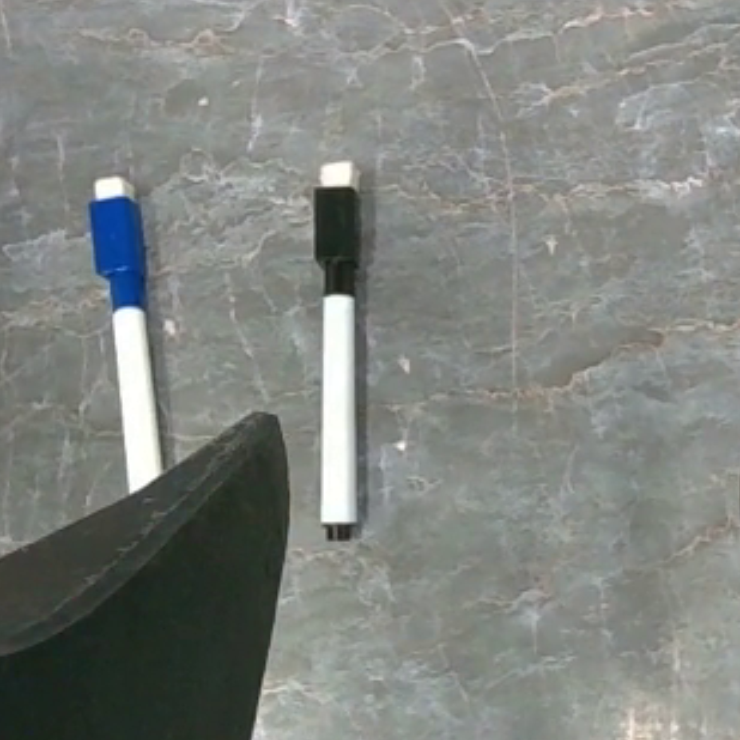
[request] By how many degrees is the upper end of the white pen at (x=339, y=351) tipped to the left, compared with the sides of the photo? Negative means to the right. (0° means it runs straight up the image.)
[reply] 0
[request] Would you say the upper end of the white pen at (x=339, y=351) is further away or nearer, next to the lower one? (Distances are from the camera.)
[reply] Further away.
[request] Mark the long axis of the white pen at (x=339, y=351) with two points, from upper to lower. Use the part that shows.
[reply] (x=339, y=163) and (x=339, y=540)
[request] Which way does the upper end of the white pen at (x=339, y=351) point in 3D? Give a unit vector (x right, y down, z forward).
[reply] x=-0.01, y=-0.99, z=0.13
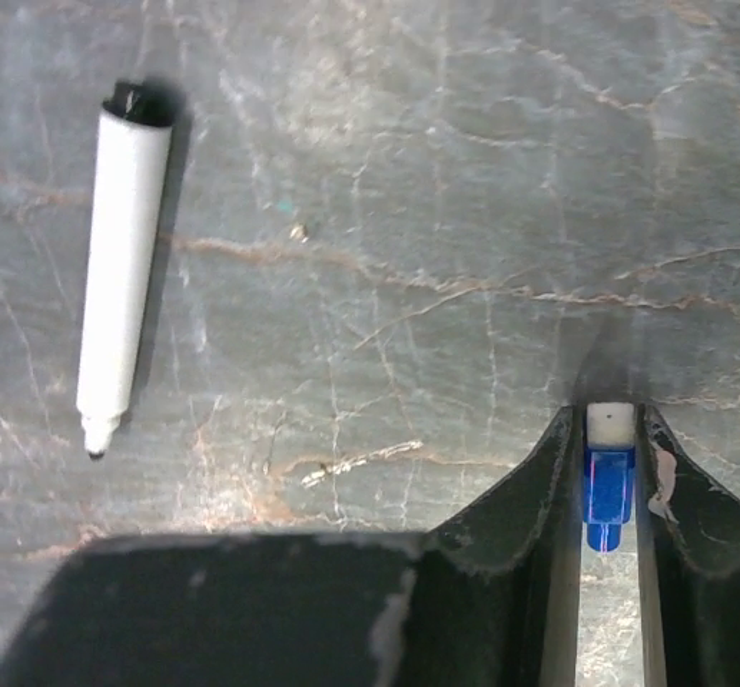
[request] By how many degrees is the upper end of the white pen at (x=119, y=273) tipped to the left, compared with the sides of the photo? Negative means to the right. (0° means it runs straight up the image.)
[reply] -7
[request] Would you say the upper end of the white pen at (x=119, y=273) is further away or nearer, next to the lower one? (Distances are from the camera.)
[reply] Nearer.
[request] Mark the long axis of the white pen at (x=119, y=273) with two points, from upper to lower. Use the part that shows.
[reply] (x=141, y=86) and (x=97, y=458)
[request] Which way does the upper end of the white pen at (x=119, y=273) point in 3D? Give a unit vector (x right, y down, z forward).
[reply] x=0.25, y=-0.81, z=-0.53
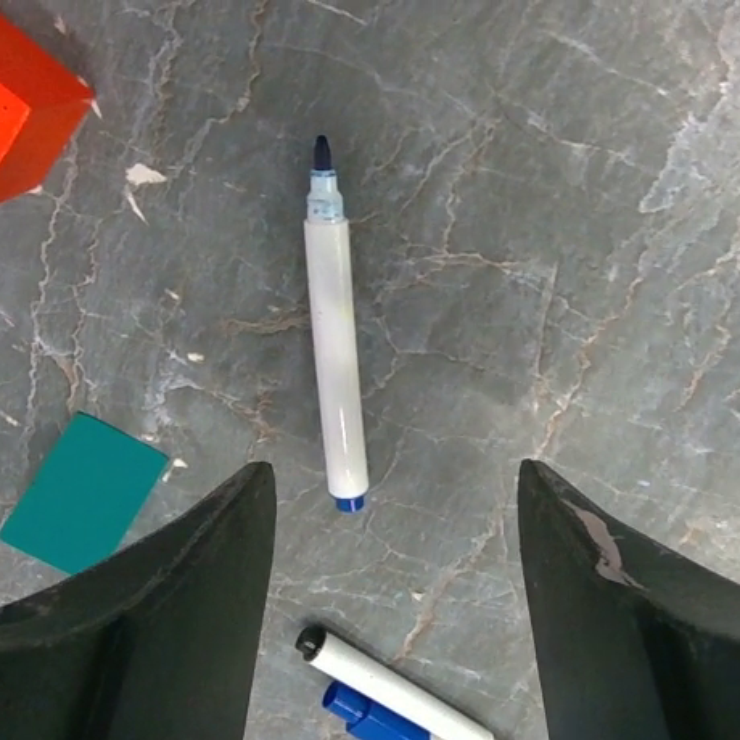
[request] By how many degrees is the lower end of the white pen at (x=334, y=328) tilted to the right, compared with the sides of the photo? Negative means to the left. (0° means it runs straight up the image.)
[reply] 4
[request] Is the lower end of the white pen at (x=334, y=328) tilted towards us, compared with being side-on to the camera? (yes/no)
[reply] No.
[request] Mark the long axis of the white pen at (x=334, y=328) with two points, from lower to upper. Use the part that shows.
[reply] (x=347, y=512) and (x=320, y=136)
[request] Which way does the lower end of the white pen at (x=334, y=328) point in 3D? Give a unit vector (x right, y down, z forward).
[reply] x=0.05, y=0.91, z=0.41
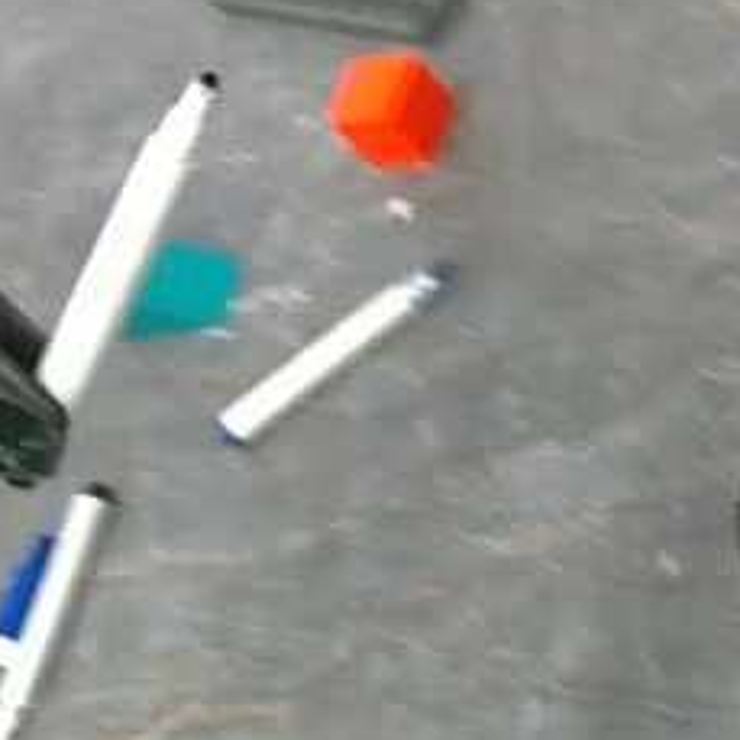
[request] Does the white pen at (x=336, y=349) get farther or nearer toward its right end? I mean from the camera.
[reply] Nearer.
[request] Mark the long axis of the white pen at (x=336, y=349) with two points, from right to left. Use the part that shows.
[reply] (x=451, y=263) and (x=220, y=436)
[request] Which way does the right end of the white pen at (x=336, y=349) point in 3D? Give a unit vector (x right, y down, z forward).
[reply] x=0.78, y=-0.58, z=-0.23
